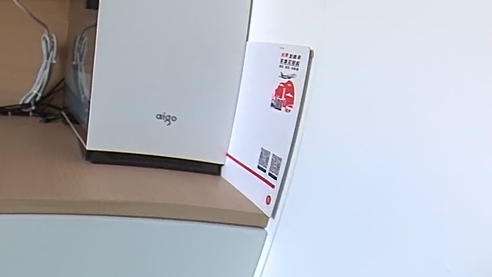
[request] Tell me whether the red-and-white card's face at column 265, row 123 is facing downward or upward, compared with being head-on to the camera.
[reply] Up
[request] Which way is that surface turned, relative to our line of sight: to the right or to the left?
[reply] Left
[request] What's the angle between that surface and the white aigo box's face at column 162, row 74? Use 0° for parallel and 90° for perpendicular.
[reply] 88 degrees
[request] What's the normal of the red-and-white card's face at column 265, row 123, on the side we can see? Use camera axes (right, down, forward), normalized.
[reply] (-0.85, -0.13, -0.52)
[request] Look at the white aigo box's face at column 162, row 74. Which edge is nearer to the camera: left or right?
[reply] Left
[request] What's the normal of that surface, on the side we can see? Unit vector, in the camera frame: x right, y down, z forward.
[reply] (0.44, 0.26, -0.86)
